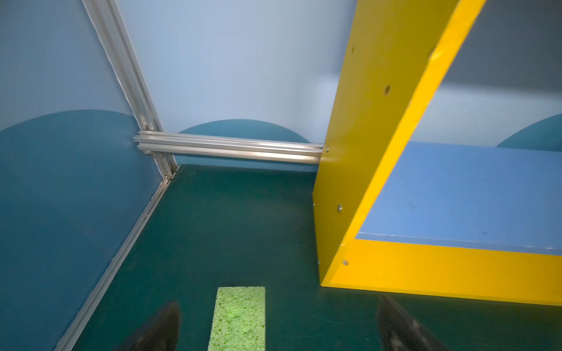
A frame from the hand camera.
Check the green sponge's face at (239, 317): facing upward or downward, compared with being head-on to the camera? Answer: up
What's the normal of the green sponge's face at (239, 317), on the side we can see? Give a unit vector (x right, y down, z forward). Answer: [0.05, -0.75, -0.66]
